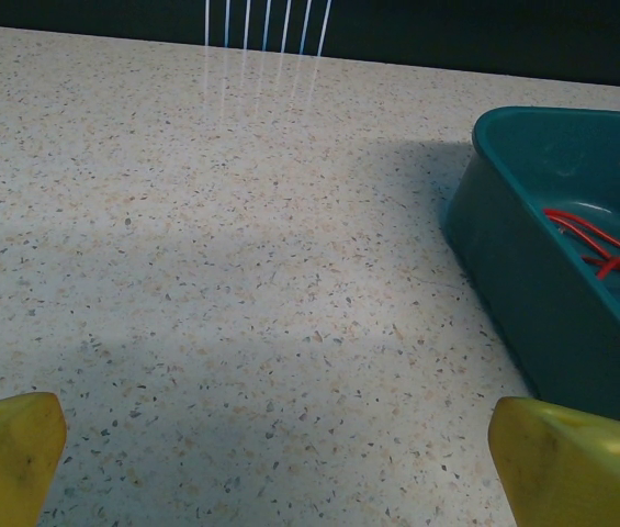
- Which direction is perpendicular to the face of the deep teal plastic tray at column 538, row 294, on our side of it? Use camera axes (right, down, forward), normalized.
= x=-0.98, y=0.13, z=-0.15
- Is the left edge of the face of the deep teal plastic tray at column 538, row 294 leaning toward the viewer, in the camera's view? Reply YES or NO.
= NO
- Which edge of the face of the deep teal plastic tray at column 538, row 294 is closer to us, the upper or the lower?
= The upper edge
